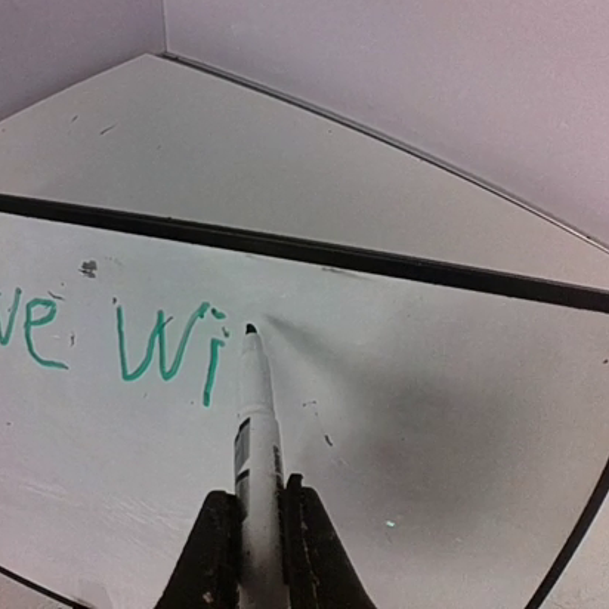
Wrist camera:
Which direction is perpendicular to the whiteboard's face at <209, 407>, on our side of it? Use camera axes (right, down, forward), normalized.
[-0.14, 0.30, -0.94]
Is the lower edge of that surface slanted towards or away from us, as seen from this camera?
away
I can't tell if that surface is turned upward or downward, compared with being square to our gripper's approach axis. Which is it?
up
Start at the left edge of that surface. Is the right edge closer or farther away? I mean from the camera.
closer
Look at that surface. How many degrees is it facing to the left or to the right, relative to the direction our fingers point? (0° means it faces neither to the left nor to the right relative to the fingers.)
left by 14 degrees
